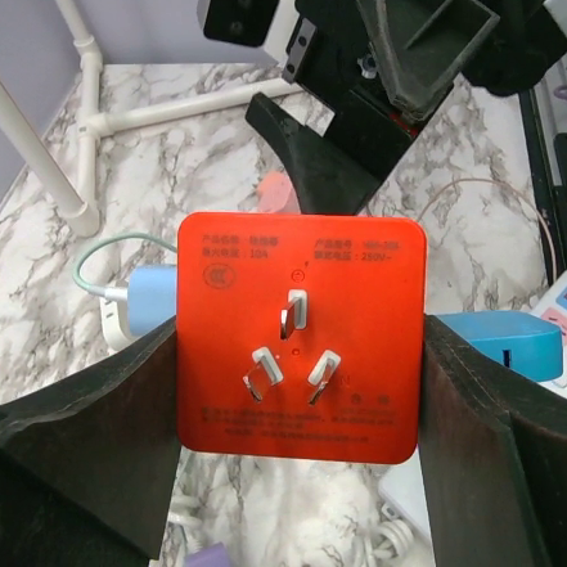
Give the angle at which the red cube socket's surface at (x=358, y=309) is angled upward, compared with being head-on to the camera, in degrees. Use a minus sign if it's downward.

-8

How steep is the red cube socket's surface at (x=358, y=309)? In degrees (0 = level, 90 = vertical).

38 degrees

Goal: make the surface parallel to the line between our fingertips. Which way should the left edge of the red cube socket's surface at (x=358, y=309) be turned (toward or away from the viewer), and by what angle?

turn it 4 degrees toward the viewer

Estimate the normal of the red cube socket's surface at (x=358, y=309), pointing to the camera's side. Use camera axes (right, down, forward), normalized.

[-0.16, 0.10, -0.98]

